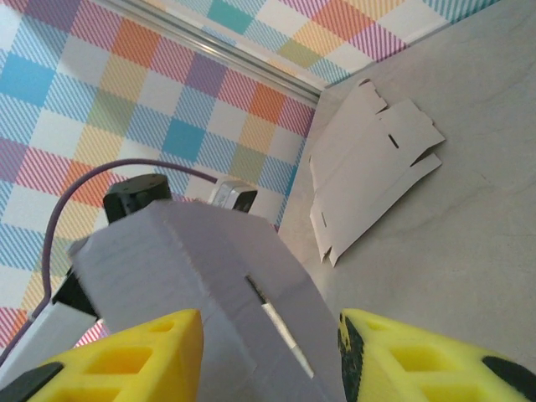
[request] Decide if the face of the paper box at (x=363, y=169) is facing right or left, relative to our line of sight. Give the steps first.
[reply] Normal (right, down, forward): x=-0.88, y=-0.34, z=-0.34
Result: Left.
